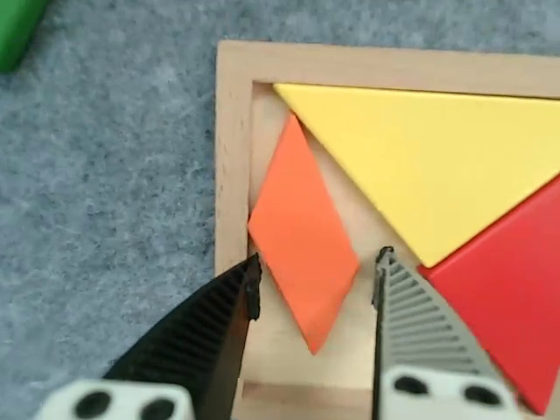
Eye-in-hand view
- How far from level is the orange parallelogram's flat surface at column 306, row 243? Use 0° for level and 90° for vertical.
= 5°
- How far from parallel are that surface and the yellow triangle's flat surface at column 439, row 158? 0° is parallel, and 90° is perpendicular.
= 5°
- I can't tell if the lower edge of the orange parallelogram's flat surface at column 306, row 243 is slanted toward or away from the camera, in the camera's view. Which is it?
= away
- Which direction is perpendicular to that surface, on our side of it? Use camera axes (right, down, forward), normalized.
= [0.07, 0.28, -0.96]
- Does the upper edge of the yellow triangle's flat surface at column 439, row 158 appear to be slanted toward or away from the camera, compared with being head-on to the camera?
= toward
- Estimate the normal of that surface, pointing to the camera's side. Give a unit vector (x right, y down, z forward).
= [-0.01, 0.28, -0.96]
